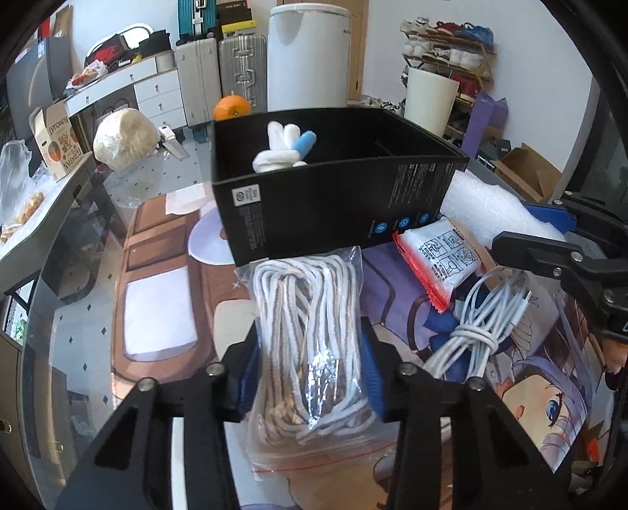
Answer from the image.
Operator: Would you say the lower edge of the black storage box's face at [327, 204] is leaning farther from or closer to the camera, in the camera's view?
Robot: farther
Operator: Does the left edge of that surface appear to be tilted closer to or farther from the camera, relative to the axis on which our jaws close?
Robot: closer
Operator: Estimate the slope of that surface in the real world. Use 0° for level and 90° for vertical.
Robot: 90°
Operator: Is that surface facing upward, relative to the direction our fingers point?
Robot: no
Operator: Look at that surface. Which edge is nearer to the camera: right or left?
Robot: left
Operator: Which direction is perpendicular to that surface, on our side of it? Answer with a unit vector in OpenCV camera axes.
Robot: (0.35, 0.70, -0.62)
